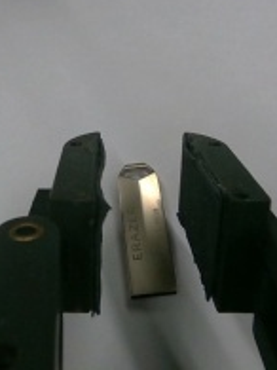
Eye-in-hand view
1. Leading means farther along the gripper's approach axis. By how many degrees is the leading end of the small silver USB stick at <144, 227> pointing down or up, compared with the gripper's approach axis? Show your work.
Ends: upper <134, 163>; lower <153, 295>
Axis, lower to upper (right, down, forward): (-0.13, -0.90, 0.43)
Fingers: (-0.07, -0.40, 0.91)
Result: up by 40°
